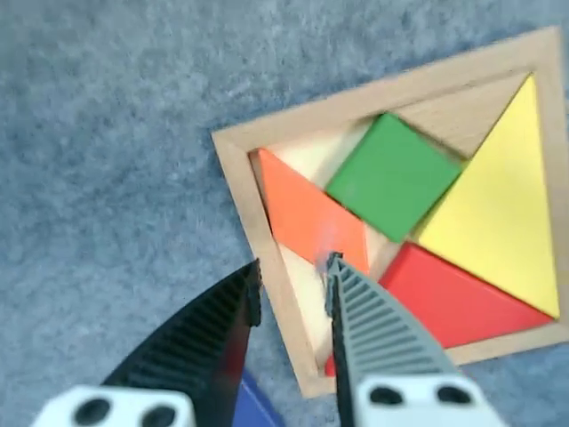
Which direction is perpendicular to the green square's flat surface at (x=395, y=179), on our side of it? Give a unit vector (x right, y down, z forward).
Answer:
[-0.06, 0.32, -0.95]
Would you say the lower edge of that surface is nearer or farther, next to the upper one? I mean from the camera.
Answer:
Farther
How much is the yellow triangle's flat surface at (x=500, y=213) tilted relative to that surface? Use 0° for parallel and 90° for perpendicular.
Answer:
3 degrees
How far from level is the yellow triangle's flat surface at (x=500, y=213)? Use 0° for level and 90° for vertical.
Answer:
1 degree
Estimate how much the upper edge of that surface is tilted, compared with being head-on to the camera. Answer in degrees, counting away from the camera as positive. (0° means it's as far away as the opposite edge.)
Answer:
-19
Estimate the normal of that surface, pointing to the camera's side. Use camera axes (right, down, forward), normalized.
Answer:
[-0.01, 0.30, -0.96]
